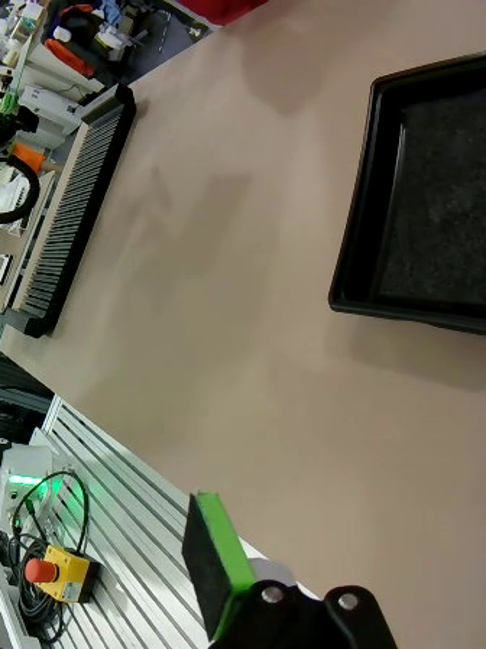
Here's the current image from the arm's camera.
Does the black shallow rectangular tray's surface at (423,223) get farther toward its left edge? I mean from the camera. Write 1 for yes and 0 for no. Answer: 1
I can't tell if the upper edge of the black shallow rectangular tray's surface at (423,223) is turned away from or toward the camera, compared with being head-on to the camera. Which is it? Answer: away from the camera
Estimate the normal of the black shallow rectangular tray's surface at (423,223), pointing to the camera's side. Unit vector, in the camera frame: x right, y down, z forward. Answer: (-0.73, -0.35, -0.58)
